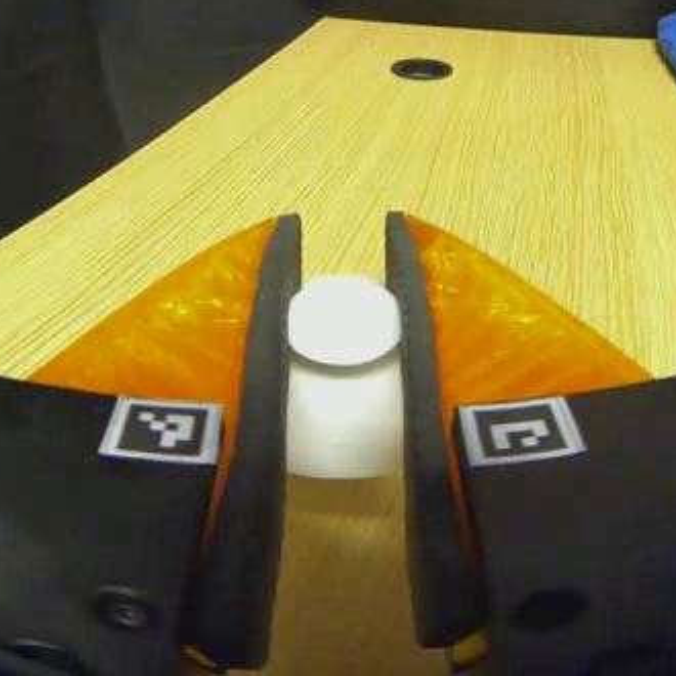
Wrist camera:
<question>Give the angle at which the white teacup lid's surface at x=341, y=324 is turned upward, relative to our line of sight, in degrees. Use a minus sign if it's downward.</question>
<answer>41</answer>
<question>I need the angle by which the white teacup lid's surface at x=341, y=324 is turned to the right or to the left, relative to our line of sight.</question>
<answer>Left by 1°</answer>
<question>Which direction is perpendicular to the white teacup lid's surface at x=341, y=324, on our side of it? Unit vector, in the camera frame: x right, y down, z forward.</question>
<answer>(-0.02, -0.64, -0.77)</answer>
